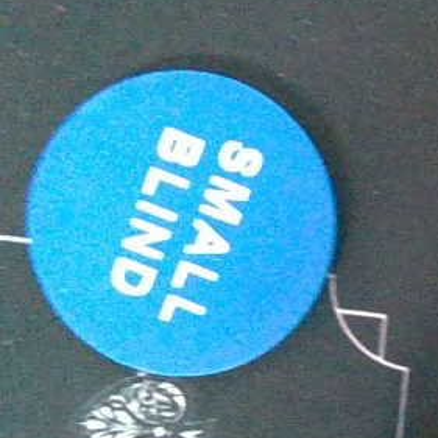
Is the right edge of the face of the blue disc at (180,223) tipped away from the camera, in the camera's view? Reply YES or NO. NO
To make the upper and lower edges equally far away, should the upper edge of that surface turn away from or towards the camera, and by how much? turn it 2° towards the camera
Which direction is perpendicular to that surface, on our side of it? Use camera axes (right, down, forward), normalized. x=-0.39, y=-0.04, z=-0.92
